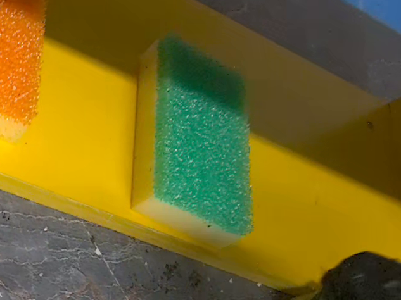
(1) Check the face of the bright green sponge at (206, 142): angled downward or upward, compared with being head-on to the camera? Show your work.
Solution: Normal (right, down, forward): (0.75, -0.45, -0.49)
Result: Up
